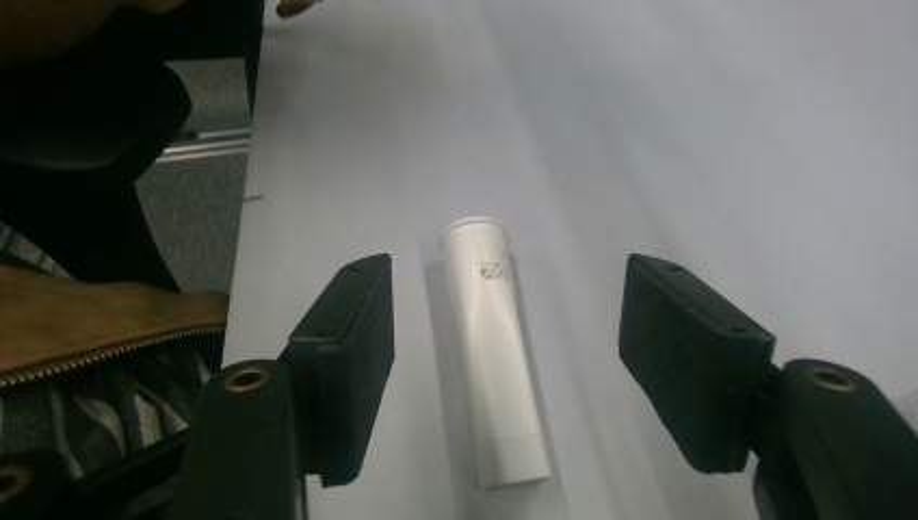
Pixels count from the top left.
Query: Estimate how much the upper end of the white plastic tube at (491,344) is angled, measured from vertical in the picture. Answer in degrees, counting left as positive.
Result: 10
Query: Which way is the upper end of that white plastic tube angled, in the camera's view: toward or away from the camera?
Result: Away
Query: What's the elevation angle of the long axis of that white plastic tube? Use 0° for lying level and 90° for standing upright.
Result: 3 degrees
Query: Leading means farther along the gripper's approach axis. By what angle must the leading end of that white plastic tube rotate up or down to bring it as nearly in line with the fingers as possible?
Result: Turn it down by 43 degrees
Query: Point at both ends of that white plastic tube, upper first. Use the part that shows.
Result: (469,218) and (516,483)
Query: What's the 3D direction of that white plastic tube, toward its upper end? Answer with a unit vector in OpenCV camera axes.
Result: (-0.14, -0.86, 0.48)
